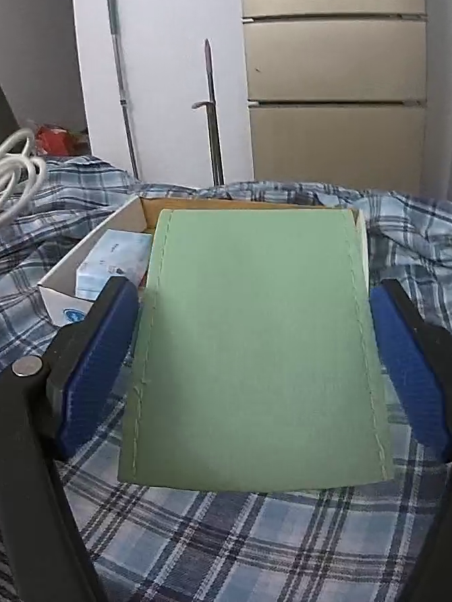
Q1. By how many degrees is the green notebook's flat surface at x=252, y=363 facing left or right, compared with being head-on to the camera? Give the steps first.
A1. Normal (right, down, forward): x=0.00, y=-0.47, z=-0.89
Result: 3° right

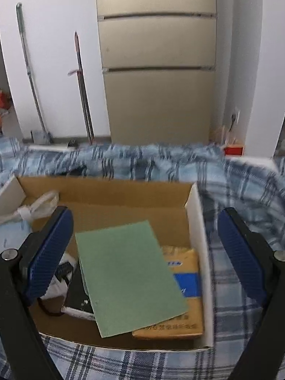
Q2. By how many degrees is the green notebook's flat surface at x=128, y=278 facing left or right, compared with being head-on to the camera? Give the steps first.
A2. Normal (right, down, forward): x=0.14, y=-0.69, z=-0.71
Result: 6° right

